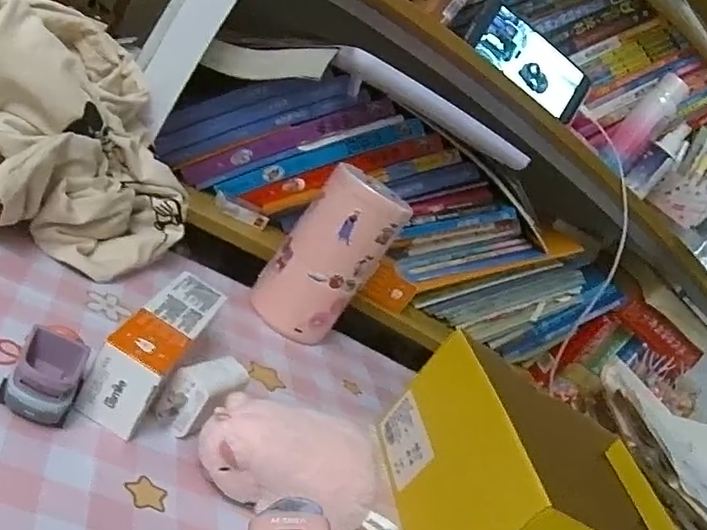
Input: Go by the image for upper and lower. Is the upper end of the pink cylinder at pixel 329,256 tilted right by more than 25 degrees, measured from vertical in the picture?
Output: Yep
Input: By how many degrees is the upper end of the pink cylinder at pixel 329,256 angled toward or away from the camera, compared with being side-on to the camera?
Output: 14 degrees toward
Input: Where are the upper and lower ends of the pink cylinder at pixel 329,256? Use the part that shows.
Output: 380,182 and 278,332
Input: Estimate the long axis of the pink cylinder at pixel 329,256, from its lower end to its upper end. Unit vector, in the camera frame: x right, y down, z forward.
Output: (0.55, -0.80, -0.24)
